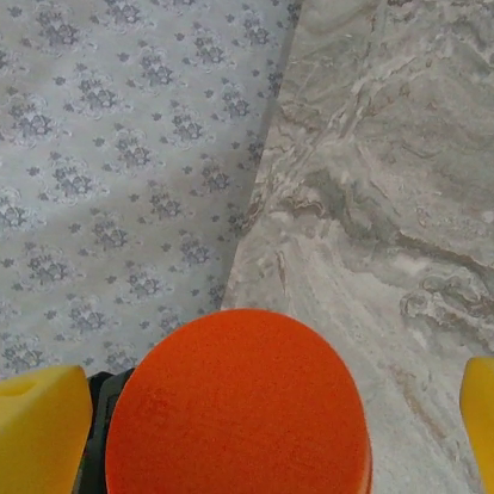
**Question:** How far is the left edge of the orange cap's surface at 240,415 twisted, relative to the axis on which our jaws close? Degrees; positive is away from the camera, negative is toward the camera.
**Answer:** 3

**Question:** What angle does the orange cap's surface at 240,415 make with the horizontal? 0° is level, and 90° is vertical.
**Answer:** 50°

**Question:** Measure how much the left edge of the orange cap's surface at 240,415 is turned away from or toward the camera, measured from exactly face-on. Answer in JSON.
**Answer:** {"direction": "away", "degrees": 8}

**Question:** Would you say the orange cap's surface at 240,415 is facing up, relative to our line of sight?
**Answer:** yes

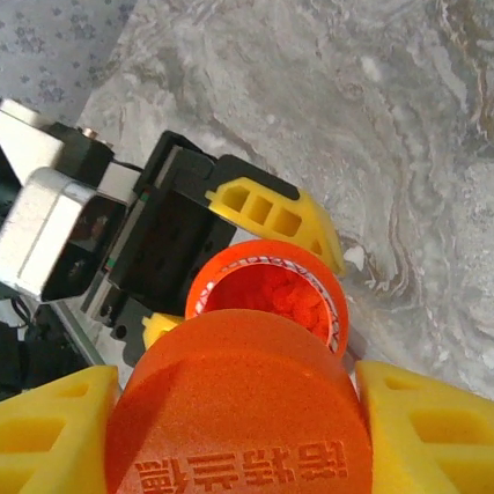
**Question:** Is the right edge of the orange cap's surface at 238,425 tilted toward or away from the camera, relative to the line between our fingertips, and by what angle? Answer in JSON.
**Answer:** {"direction": "toward", "degrees": 3}

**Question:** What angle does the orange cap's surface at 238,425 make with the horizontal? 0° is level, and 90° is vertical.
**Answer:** 40°

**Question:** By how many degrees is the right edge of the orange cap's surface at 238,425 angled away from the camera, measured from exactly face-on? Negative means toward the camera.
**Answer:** -2

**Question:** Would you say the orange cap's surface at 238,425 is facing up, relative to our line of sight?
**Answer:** no

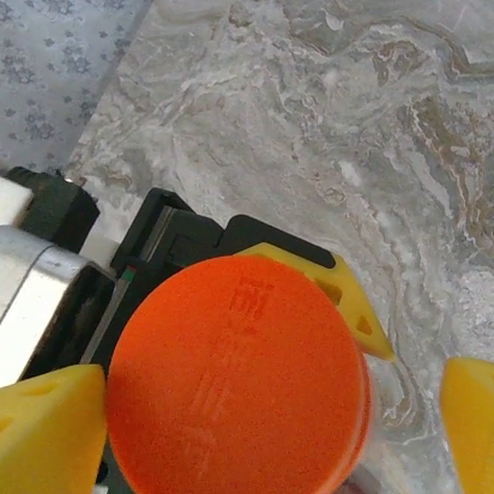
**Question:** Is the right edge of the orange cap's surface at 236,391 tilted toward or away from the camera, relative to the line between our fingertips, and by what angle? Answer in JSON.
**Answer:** {"direction": "toward", "degrees": 7}

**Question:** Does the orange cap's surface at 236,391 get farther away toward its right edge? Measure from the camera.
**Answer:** no

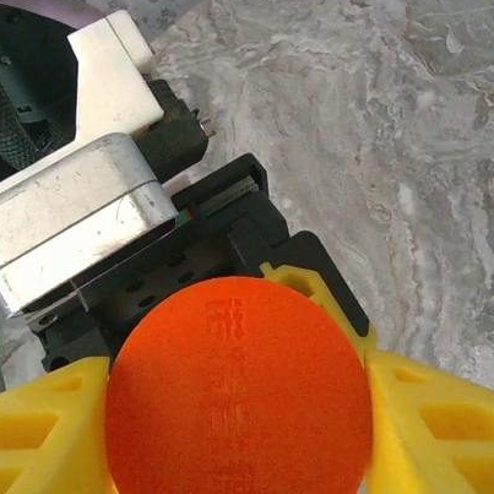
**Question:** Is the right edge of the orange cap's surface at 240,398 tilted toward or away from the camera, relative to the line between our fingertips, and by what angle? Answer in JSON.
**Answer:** {"direction": "toward", "degrees": 1}

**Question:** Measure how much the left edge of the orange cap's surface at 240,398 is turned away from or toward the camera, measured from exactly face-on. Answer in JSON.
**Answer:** {"direction": "away", "degrees": 1}

